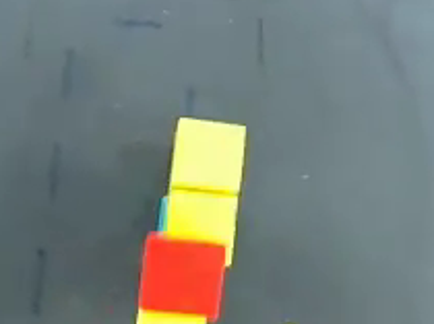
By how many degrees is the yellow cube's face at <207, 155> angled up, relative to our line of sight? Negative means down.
9

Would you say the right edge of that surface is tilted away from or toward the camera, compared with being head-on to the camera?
Away from the camera

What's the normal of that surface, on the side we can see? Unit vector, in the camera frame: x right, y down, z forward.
x=0.17, y=-0.15, z=-0.97

